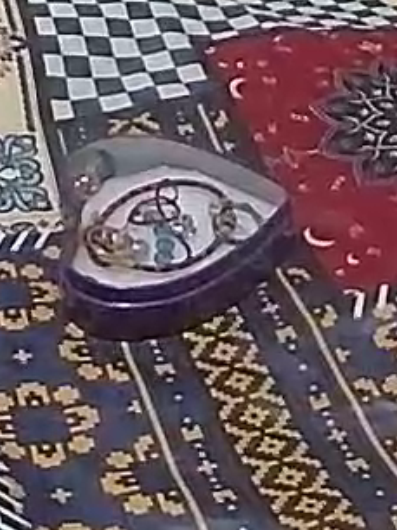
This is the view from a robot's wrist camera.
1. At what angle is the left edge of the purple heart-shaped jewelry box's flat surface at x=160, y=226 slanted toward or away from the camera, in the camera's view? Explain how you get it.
Normal (right, down, forward): (0.00, -0.57, -0.82)
Result: Away from the camera by 1°
